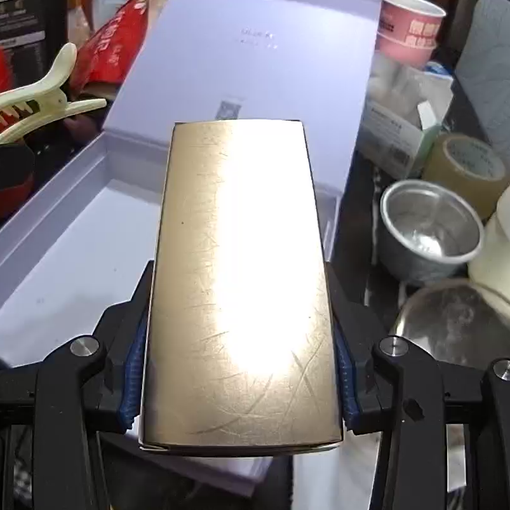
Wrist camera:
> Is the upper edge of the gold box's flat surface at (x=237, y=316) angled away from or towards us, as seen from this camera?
away from us
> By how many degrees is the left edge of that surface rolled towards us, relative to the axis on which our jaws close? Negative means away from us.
-1
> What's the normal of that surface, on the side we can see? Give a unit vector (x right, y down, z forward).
(0.02, -0.48, -0.88)
